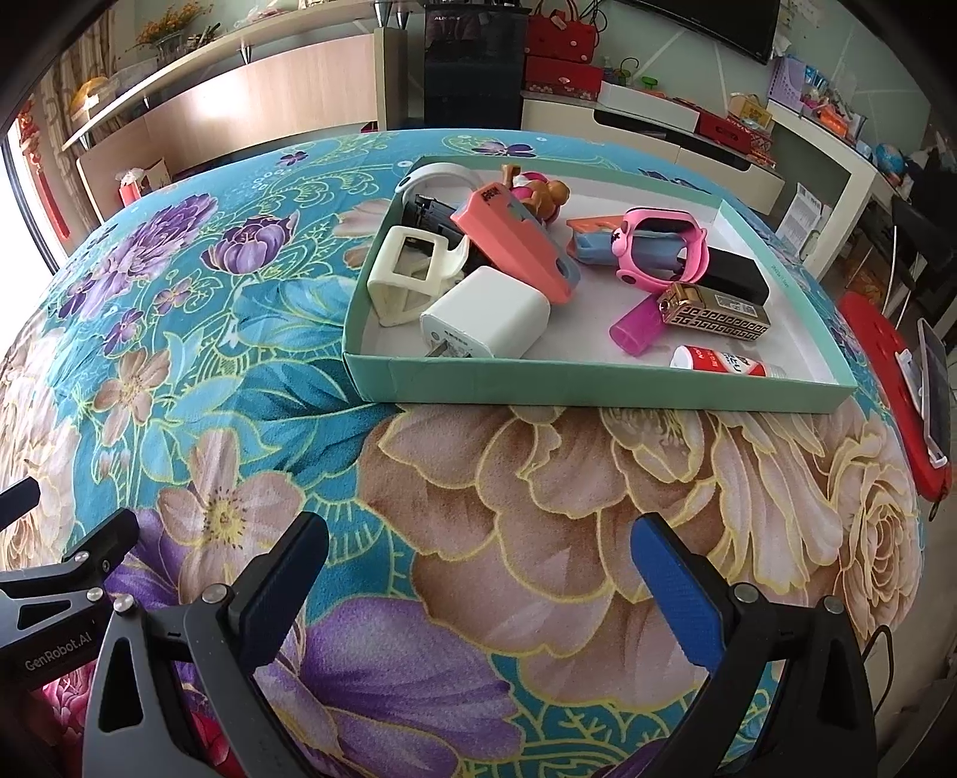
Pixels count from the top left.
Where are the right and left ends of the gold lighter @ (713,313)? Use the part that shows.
(769,328) and (656,300)

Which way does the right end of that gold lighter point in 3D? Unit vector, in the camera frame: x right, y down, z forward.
[0.99, 0.04, 0.12]

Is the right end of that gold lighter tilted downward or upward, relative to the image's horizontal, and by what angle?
14° down

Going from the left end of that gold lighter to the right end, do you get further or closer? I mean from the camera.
further

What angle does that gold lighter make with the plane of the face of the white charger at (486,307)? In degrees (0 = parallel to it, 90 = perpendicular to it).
6°

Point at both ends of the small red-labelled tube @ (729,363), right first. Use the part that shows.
(785,374) and (671,354)

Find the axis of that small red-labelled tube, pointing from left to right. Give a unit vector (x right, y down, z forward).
[1.00, 0.06, 0.00]

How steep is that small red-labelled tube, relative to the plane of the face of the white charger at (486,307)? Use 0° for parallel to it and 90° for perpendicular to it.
1°

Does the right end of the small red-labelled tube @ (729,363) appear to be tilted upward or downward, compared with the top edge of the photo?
down

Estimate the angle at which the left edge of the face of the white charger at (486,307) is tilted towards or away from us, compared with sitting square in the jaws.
1° towards

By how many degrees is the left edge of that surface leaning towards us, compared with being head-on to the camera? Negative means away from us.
3

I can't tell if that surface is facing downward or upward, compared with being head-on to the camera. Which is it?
up

